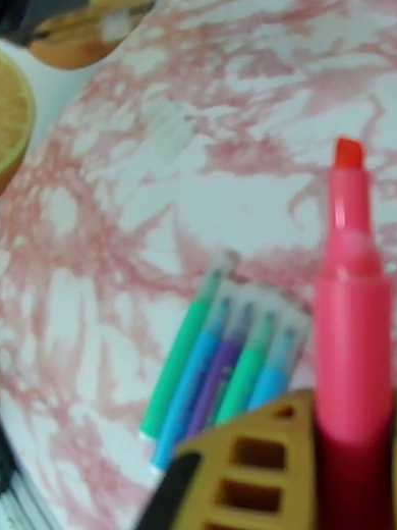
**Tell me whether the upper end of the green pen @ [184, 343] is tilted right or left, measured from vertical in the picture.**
right

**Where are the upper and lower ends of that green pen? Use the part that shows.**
[227, 248] and [146, 437]

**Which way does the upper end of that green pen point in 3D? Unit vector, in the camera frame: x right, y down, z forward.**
(0.45, -0.87, 0.22)

